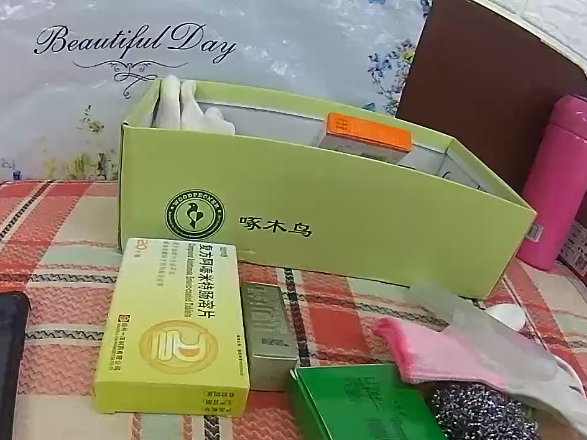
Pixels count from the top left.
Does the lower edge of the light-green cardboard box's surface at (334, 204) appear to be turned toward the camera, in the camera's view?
no

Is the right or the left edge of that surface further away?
right

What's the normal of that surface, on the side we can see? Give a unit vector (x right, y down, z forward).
(0.12, 0.49, -0.86)

